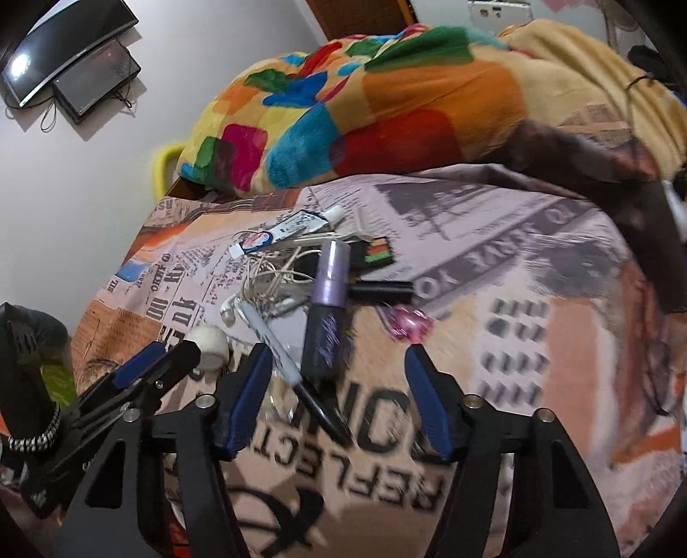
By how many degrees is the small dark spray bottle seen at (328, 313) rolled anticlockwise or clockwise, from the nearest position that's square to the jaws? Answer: clockwise by 7 deg
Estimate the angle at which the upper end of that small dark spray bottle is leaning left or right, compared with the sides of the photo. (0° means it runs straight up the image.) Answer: right by 7 deg
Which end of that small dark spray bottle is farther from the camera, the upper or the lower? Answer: the upper end
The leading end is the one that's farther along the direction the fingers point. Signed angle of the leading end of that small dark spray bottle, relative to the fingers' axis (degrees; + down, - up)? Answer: -54
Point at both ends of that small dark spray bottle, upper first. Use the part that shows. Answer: (337, 240) and (320, 385)
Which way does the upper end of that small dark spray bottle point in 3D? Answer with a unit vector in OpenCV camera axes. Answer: x=0.09, y=-0.92, z=0.39
